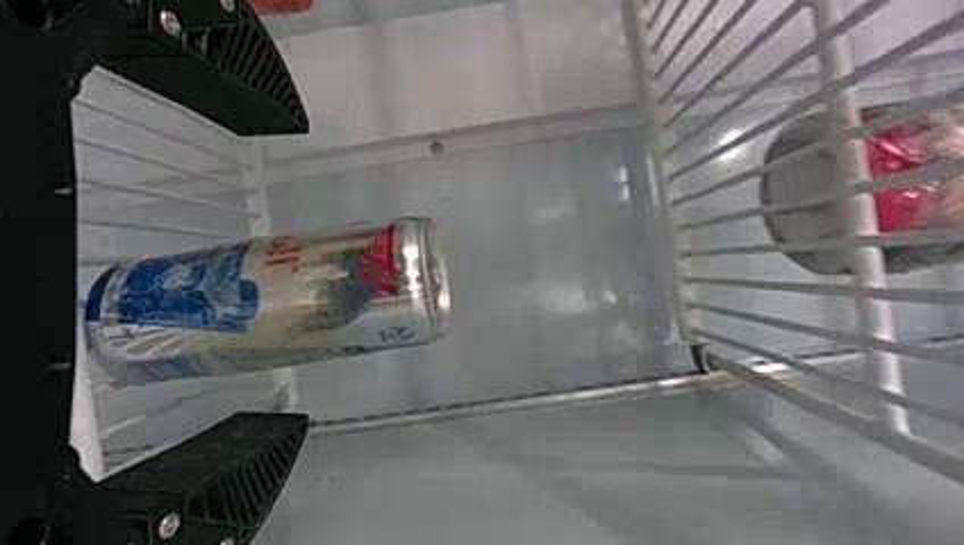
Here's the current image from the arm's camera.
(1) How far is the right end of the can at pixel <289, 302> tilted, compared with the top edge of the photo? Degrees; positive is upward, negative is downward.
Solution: 10
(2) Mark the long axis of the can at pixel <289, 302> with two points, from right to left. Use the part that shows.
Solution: <447, 274> and <87, 337>
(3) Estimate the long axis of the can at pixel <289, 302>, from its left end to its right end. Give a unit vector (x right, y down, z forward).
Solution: (0.98, -0.17, -0.05)
